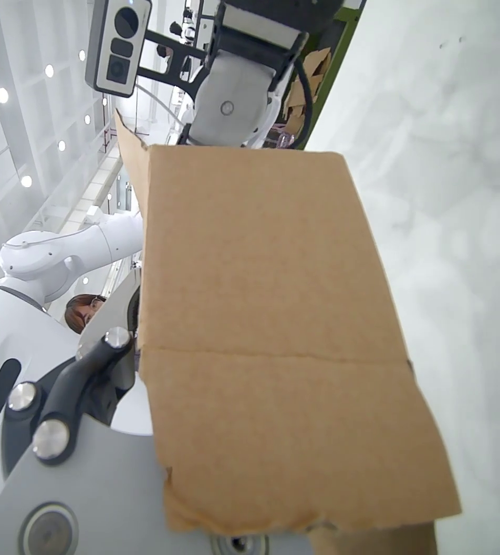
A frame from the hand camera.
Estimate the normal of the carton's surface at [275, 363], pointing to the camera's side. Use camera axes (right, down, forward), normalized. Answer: (0.31, -0.46, -0.83)
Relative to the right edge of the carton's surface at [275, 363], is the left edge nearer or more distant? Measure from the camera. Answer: Nearer
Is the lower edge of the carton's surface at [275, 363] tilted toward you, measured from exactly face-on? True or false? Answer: True
